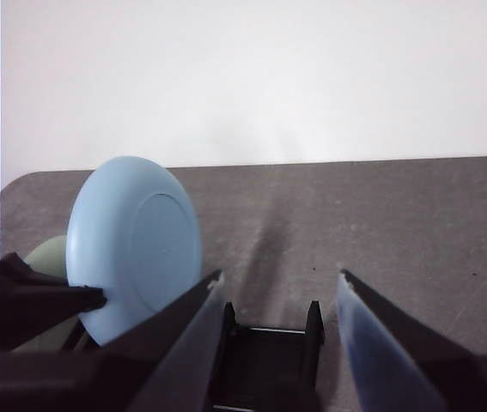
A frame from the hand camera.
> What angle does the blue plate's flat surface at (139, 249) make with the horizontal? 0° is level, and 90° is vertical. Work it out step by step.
Normal (right, down, forward): [0.91, -0.08, -0.40]
Up: [-0.22, -0.76, -0.61]
Result: 84 degrees
